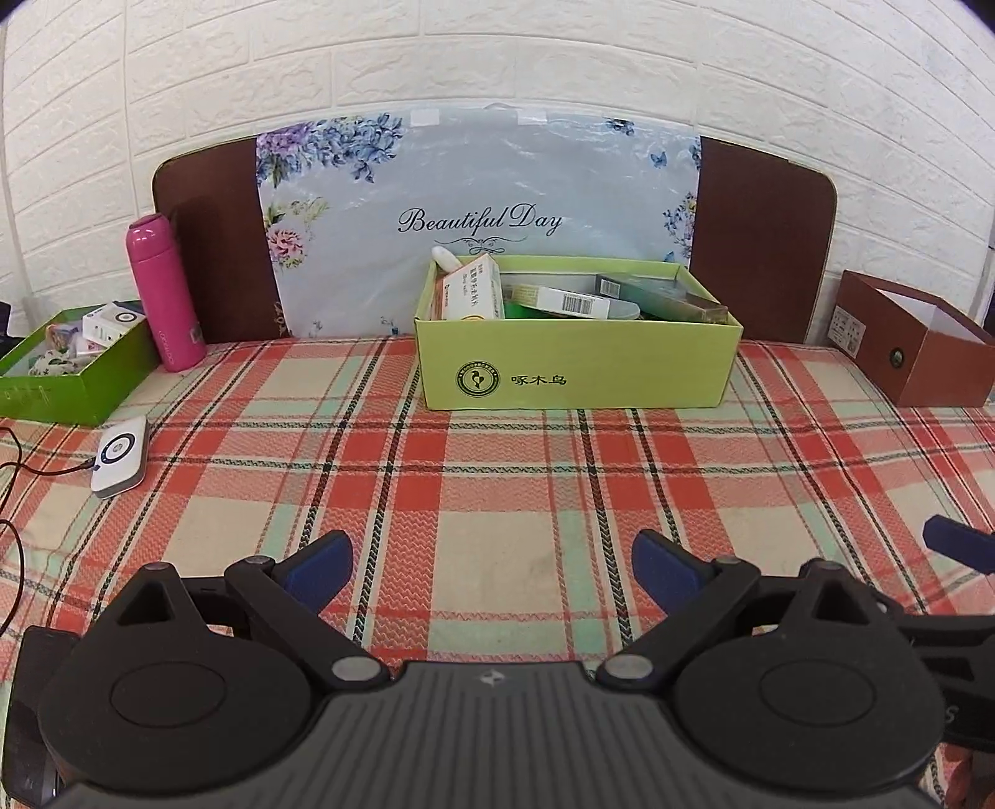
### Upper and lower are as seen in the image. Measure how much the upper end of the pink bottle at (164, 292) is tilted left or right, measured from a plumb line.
0 degrees

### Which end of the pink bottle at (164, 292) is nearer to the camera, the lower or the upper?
the upper end

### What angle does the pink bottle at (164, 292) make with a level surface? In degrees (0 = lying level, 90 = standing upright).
90 degrees

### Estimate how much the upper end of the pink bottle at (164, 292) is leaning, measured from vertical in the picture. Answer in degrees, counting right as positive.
-16

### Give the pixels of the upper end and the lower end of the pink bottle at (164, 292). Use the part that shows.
(144, 216) and (189, 367)

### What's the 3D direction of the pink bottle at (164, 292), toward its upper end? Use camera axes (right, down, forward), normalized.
(0.01, -0.80, -0.60)

